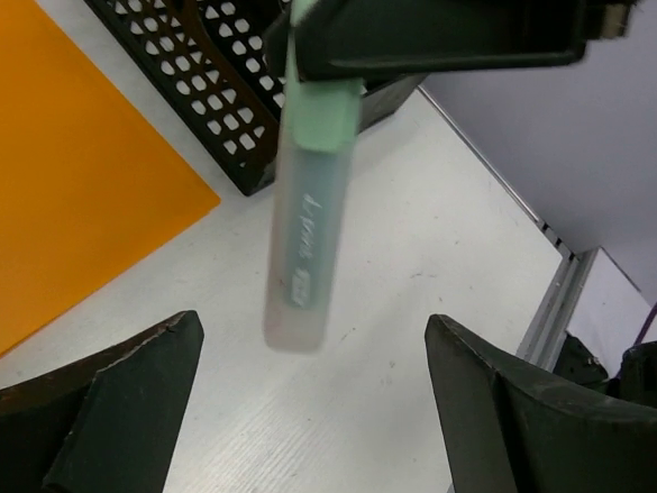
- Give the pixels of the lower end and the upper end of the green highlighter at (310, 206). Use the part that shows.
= (293, 351) and (329, 46)
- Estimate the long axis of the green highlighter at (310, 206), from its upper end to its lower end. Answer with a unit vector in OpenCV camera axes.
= [-0.13, 0.93, 0.35]
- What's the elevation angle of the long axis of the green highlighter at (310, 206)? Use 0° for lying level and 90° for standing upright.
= 46 deg
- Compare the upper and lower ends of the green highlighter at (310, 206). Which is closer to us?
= The upper end
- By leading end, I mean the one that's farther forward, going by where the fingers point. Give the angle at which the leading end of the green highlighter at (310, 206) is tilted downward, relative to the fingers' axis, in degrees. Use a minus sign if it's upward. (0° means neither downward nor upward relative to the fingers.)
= -63
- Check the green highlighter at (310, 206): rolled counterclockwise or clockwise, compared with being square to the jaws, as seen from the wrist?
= Clockwise
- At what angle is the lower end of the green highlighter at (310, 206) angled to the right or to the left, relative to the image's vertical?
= 7 deg to the left
